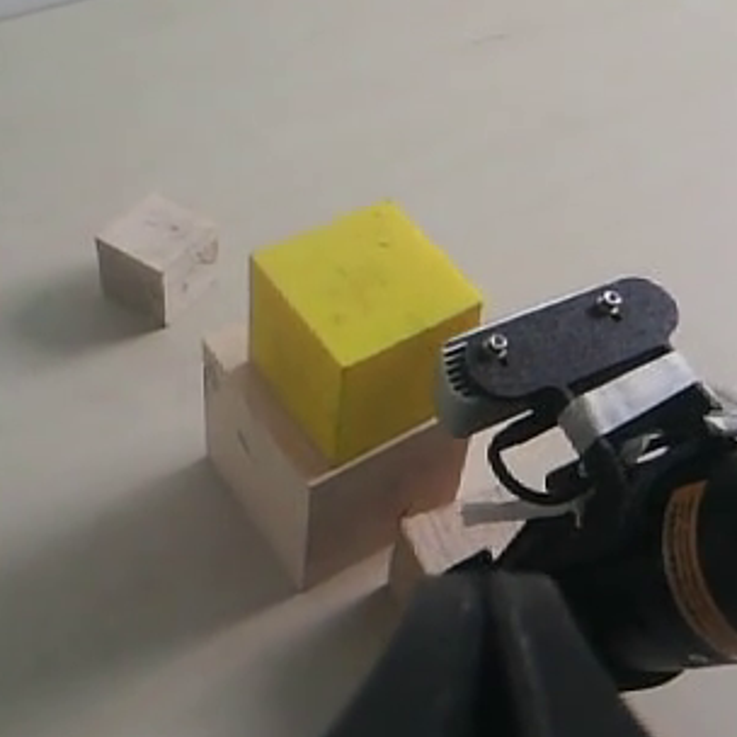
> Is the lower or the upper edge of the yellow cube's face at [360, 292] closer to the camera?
Lower
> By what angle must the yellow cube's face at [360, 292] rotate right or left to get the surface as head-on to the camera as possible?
Turn it left by 4°
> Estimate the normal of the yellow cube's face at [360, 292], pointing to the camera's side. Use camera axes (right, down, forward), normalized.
[0.06, -0.63, -0.77]
